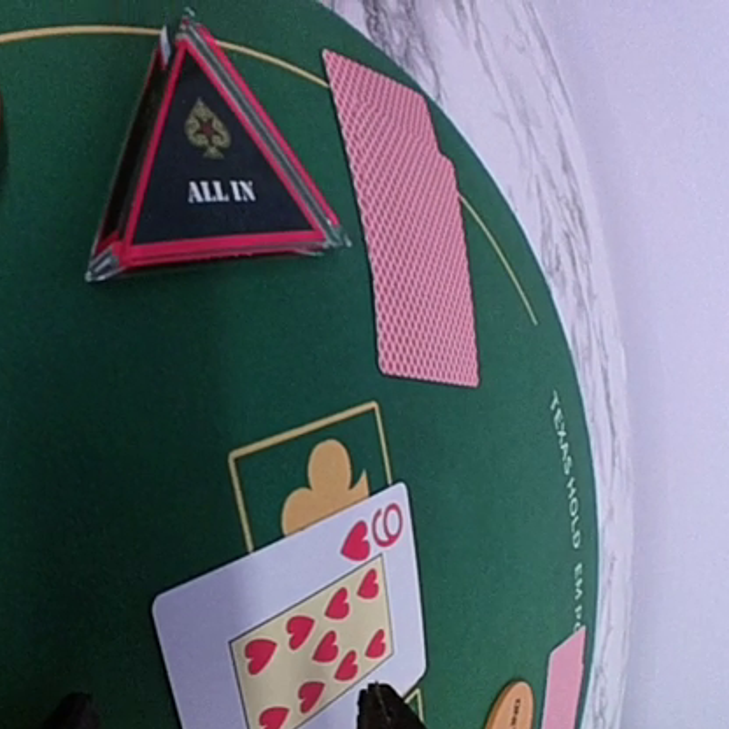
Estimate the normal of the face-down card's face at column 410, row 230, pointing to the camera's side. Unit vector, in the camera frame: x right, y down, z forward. x=0.81, y=-0.13, z=-0.58
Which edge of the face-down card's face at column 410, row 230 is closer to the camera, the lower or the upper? Lower.
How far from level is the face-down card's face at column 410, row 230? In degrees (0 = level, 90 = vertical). 0 degrees.
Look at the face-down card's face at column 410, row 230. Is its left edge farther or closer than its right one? Closer.
